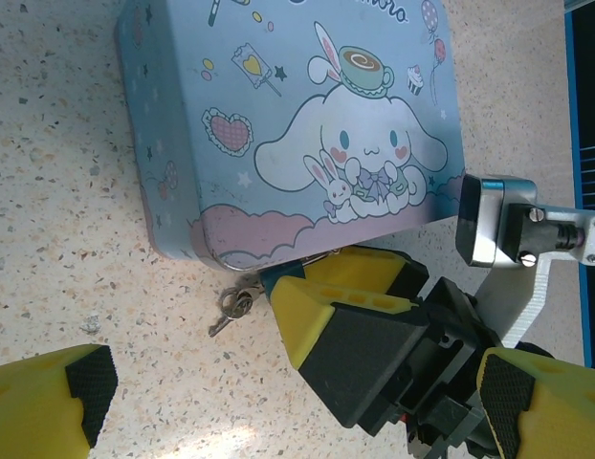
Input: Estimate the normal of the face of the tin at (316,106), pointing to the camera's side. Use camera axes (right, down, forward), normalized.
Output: [0.56, -0.06, -0.83]
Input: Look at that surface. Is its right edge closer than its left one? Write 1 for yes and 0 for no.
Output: 0
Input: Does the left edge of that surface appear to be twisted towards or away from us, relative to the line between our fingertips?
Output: Towards.
